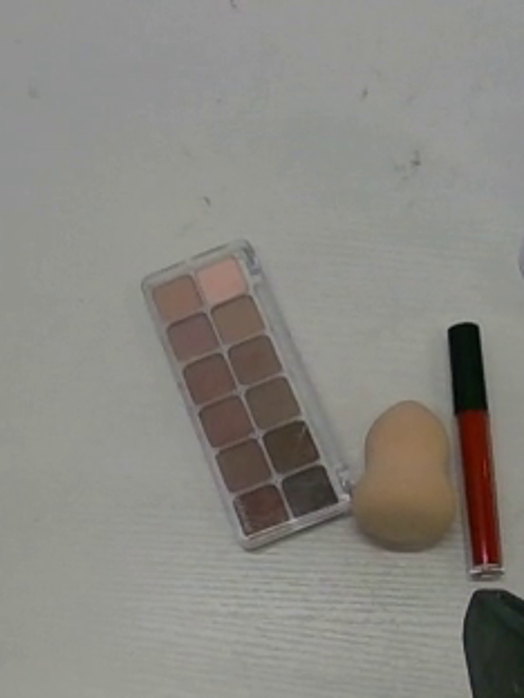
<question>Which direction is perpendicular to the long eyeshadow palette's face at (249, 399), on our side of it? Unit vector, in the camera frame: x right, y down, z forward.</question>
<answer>x=-0.12, y=-0.42, z=-0.90</answer>
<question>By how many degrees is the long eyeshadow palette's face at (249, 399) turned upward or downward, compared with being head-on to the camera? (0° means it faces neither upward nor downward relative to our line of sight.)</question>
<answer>22 degrees upward</answer>
